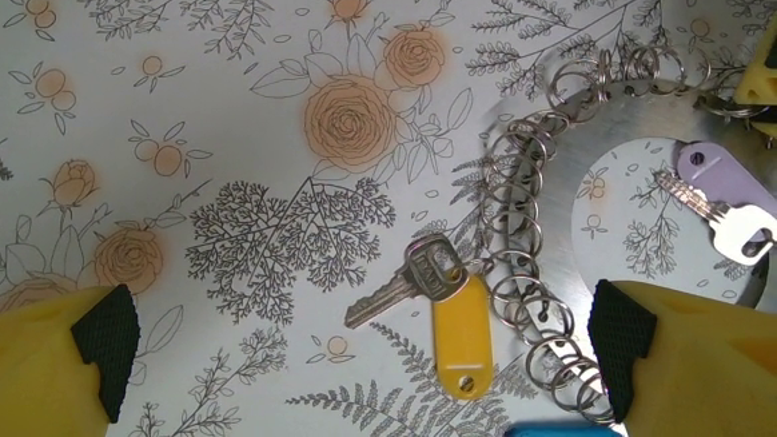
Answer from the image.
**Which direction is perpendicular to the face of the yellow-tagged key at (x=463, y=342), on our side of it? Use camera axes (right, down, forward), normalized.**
x=0.04, y=-0.01, z=-1.00

